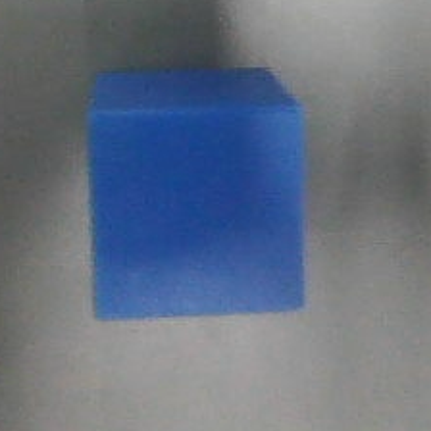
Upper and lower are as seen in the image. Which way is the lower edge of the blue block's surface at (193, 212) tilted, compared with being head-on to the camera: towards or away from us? away from us
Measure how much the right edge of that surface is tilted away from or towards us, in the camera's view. 6° away from us
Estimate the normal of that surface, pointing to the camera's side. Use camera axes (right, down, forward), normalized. x=0.13, y=0.27, z=-0.95
